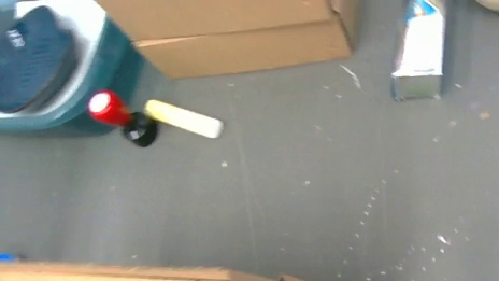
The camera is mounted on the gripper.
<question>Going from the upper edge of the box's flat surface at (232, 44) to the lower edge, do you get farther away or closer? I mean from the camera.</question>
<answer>farther away</answer>
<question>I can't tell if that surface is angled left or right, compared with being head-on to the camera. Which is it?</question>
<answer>left</answer>
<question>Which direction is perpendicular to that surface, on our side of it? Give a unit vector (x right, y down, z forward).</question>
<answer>(-0.21, 0.86, -0.46)</answer>
